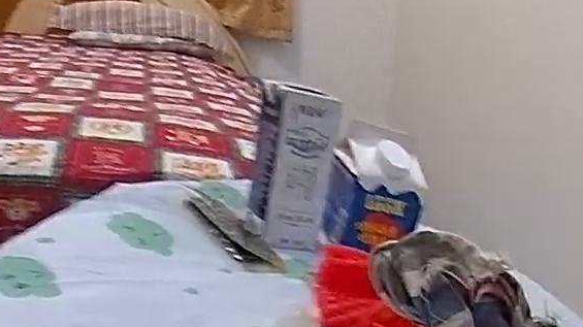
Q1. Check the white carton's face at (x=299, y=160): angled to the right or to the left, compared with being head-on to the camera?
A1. to the right

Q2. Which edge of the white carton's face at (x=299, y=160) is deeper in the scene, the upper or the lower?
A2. the lower edge

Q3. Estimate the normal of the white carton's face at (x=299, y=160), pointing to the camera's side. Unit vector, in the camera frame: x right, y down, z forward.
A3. (0.43, 0.26, -0.86)

